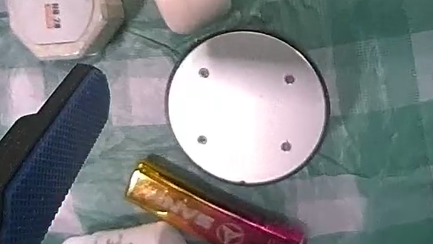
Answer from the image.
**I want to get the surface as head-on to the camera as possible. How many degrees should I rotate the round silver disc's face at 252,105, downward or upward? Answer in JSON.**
{"turn": "up", "degrees": 12}

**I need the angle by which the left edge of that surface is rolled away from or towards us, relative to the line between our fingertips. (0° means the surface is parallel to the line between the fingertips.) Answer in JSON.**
{"direction": "away", "degrees": 3}

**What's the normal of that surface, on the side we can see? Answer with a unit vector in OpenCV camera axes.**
(-0.20, 0.24, -0.95)

